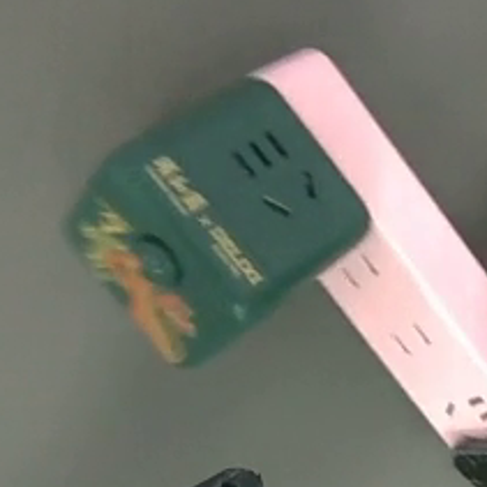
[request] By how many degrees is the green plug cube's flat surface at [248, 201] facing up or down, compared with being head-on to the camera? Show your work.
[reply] Normal (right, down, forward): (0.20, -0.22, -0.95)
Result: up by 15 deg
